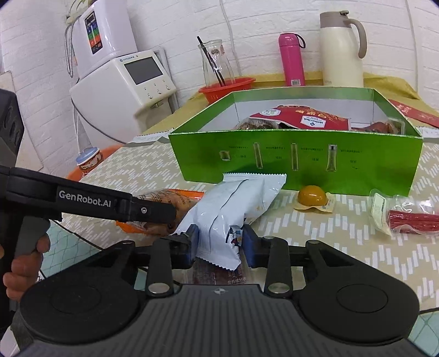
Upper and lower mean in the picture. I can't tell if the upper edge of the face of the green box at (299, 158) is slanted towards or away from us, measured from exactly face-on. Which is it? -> towards us
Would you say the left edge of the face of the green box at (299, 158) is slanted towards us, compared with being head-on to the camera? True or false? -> false
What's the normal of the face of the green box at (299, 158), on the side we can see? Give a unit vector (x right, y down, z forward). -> (-0.42, 0.60, -0.68)
